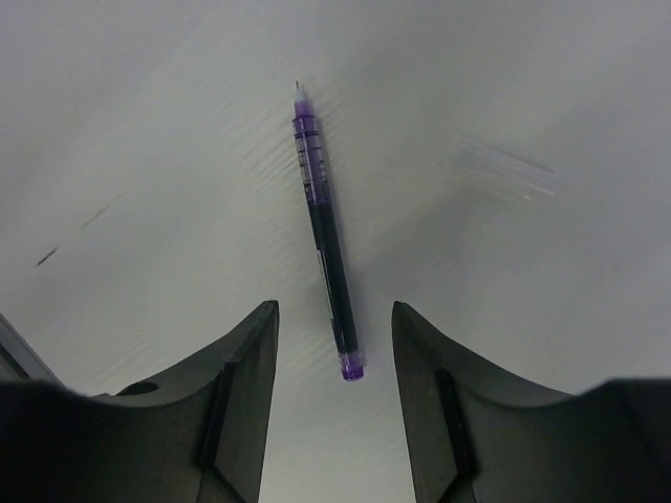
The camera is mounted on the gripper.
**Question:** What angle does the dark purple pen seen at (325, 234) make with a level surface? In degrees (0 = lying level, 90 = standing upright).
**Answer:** 2°

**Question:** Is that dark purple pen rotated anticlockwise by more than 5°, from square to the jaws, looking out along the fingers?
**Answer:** Yes

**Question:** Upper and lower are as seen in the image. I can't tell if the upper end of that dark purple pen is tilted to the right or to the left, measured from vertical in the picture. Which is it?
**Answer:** Left

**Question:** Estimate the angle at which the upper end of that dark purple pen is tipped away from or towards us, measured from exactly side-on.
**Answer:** 7° towards

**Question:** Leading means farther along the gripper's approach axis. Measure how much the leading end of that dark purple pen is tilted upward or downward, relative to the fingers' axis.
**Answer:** 50° up

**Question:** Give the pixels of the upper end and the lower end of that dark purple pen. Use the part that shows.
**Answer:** (296, 82) and (354, 380)

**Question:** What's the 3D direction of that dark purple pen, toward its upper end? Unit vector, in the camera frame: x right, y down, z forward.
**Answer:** (-0.19, -0.97, -0.15)

